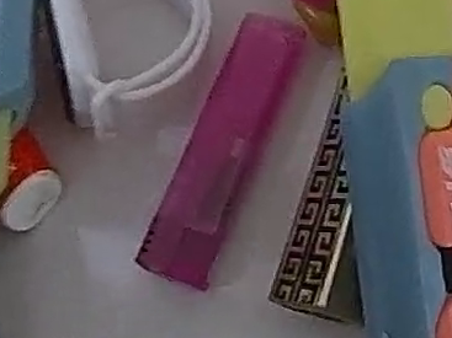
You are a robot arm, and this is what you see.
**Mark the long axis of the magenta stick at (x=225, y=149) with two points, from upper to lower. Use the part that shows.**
(x=284, y=18) and (x=166, y=279)

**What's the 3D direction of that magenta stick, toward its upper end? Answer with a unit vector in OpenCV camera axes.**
x=0.39, y=-0.89, z=0.24

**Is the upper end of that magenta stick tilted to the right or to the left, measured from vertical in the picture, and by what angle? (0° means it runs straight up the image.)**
24 deg right

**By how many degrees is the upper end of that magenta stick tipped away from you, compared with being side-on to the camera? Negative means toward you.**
16

